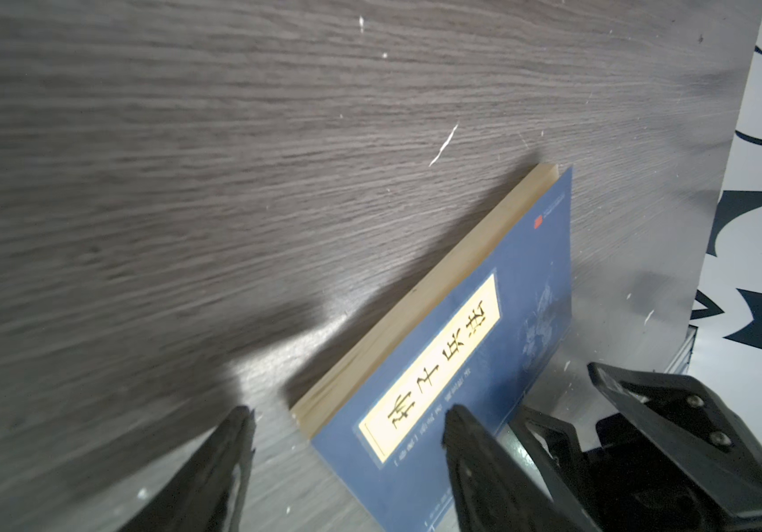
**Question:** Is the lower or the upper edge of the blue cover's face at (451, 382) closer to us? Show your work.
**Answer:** Normal (right, down, forward): x=0.63, y=0.25, z=-0.74
Result: the upper edge

